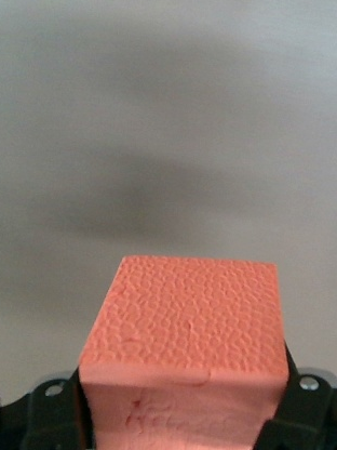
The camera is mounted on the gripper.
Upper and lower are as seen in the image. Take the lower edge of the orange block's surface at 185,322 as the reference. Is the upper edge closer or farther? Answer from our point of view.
Farther
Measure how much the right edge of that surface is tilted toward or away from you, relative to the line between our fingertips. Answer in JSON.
{"direction": "away", "degrees": 3}
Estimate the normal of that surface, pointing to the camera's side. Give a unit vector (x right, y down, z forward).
[-0.01, -0.87, -0.49]
